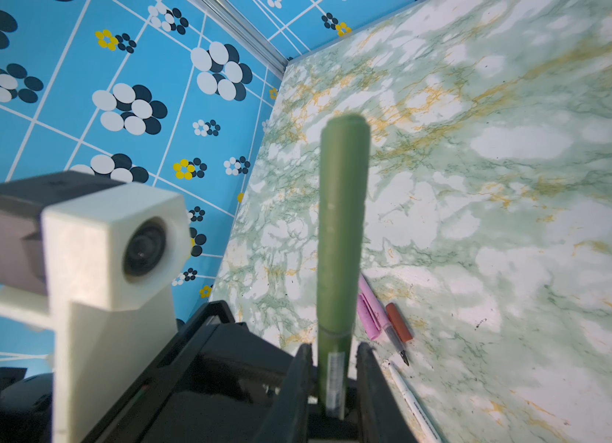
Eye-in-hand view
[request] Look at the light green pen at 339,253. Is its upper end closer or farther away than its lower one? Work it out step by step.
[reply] Ends: upper 347,114; lower 330,417
Axis, lower to upper (right, down, forward): [0.01, -0.93, -0.37]
Result: closer
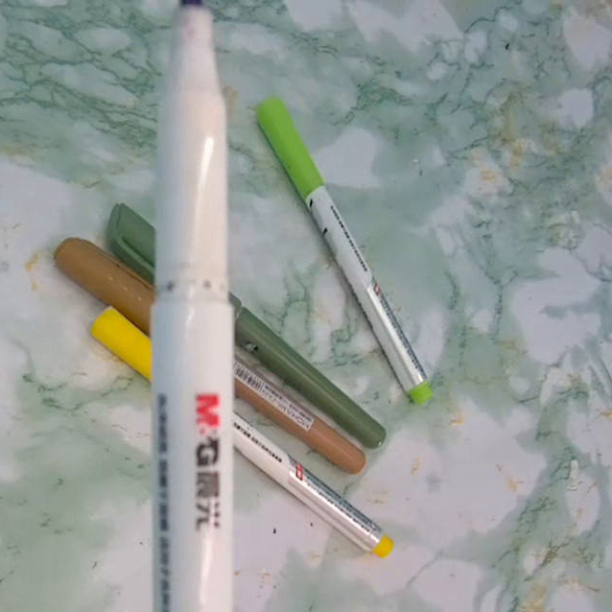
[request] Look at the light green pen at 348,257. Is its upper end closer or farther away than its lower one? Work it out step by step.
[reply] Ends: upper 264,99; lower 425,401
Axis, lower to upper (right, down, forward): [-0.52, -0.84, 0.13]
Result: farther away
